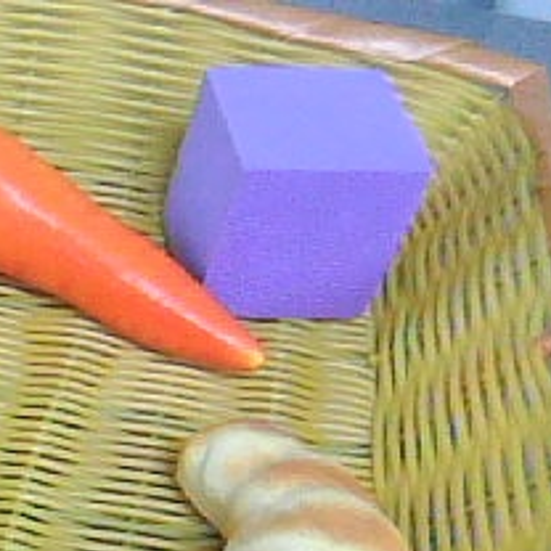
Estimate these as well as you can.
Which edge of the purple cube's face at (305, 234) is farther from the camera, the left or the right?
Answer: The right edge
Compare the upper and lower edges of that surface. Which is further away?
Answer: The lower edge
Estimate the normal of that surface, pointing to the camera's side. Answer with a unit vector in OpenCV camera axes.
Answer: [0.25, 0.62, -0.74]
